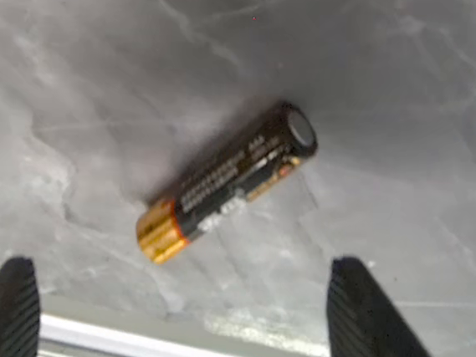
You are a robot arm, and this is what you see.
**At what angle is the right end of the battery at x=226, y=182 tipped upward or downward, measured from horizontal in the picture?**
38 degrees upward

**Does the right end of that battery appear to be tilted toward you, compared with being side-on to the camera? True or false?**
true

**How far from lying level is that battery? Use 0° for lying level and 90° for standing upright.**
2 degrees

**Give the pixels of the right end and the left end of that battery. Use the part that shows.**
x=307, y=119 and x=140, y=247

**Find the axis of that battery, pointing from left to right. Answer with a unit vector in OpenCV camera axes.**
x=0.70, y=-0.48, z=-0.52

